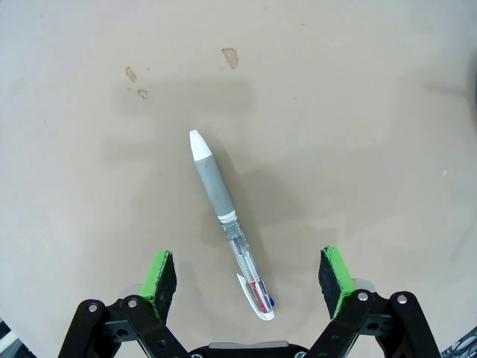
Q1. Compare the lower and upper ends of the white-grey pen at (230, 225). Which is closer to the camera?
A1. upper

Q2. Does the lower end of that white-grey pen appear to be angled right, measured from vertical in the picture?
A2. yes

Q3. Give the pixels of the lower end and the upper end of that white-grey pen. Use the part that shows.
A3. (268, 320) and (193, 130)

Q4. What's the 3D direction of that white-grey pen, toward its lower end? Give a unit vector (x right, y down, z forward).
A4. (0.32, 0.91, 0.28)

